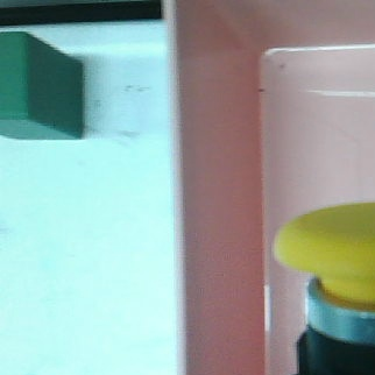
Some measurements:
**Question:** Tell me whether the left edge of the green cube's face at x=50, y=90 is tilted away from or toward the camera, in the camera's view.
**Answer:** Toward the camera

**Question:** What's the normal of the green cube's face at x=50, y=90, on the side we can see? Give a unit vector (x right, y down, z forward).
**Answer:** [0.90, 0.01, -0.43]

